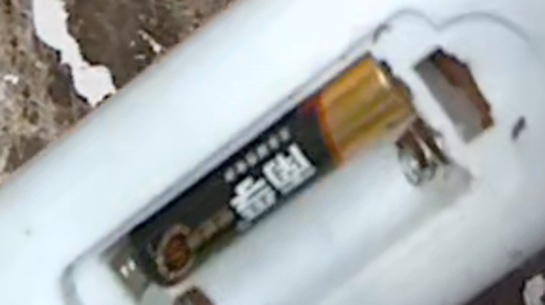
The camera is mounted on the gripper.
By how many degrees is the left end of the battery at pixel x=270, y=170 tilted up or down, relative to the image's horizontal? 36 degrees down.
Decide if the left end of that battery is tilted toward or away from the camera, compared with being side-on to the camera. Away.
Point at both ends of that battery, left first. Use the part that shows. x=135, y=267 and x=397, y=78
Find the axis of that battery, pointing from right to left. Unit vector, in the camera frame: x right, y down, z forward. [-0.76, 0.51, 0.41]
